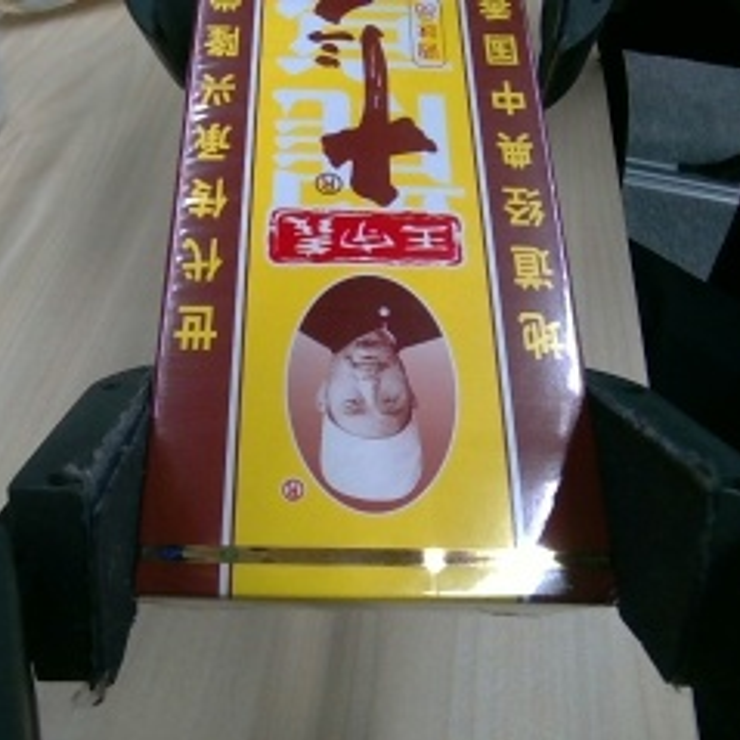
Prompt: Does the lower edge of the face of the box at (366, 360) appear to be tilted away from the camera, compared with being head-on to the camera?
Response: no

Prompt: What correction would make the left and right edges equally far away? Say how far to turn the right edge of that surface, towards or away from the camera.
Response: turn it towards the camera by 5 degrees

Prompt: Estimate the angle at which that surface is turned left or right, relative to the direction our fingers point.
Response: 0 degrees

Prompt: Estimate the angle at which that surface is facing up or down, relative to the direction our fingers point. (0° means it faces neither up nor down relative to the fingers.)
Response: up by 33 degrees

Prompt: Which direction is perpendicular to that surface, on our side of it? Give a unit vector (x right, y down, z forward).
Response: [0.09, -0.27, -0.96]

